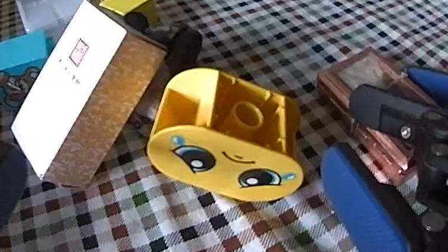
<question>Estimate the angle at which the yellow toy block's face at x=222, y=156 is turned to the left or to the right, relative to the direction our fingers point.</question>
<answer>left by 14 deg</answer>
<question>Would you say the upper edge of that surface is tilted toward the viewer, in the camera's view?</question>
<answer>yes</answer>
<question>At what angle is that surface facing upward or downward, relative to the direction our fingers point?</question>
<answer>down by 22 deg</answer>
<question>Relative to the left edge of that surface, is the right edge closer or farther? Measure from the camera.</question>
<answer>closer</answer>
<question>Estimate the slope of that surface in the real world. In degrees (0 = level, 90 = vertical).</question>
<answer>89 deg</answer>
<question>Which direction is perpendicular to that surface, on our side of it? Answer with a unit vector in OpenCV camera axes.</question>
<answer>x=-0.11, y=0.75, z=-0.65</answer>
